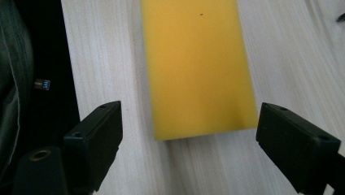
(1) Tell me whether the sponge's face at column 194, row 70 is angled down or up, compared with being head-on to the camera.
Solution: Up.
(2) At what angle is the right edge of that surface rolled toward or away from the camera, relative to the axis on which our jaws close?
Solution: Toward by 1°.
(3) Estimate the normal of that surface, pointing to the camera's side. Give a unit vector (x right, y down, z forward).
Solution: [-0.01, -0.11, -0.99]
